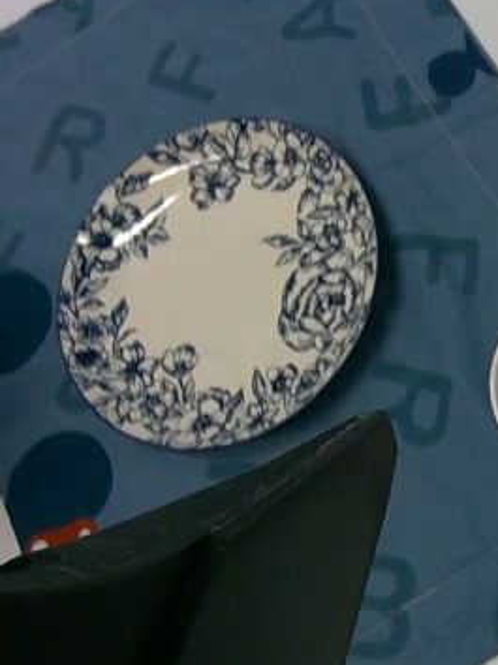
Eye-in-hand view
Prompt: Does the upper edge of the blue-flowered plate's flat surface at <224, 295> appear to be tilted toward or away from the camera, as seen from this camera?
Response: Away.

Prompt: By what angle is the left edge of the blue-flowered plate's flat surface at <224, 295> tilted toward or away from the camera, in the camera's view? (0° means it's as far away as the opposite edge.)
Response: 34° away.

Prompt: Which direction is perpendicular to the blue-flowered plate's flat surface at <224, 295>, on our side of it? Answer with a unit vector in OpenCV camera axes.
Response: [-0.52, -0.24, -0.82]

